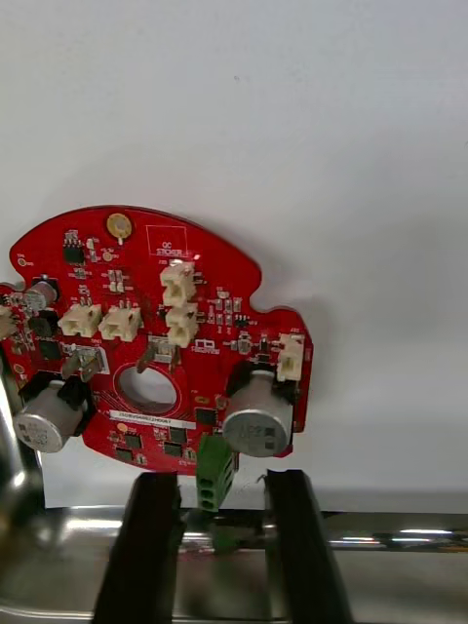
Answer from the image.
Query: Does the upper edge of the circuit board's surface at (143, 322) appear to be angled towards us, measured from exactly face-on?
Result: Yes.
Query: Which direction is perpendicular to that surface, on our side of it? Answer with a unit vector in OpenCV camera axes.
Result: [-0.04, 0.49, -0.87]
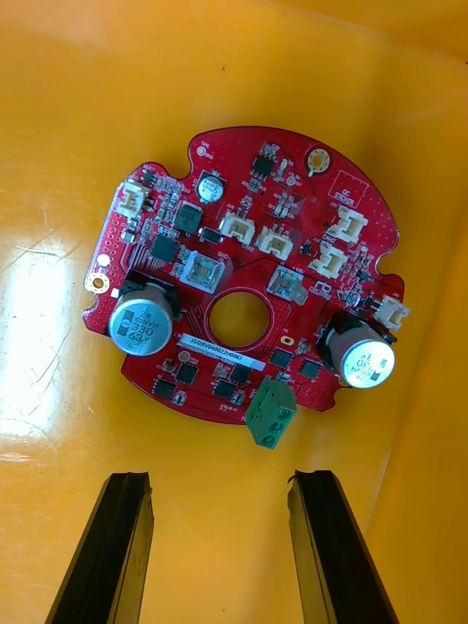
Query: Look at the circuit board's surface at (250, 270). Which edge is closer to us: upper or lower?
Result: The upper edge.
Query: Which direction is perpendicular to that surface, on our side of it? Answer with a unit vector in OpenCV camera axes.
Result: [0.11, 0.37, -0.92]
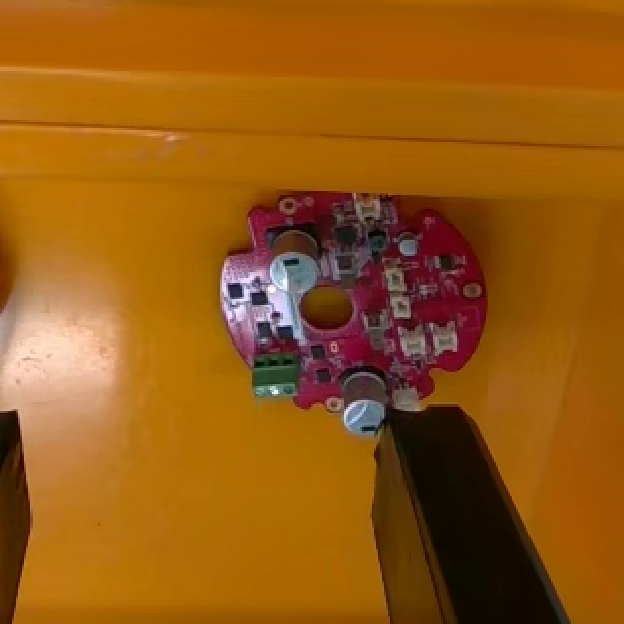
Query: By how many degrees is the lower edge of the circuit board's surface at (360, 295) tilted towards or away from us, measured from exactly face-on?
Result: Away from us by 36°.
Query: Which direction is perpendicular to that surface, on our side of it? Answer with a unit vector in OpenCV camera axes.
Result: [-0.04, 0.60, -0.80]
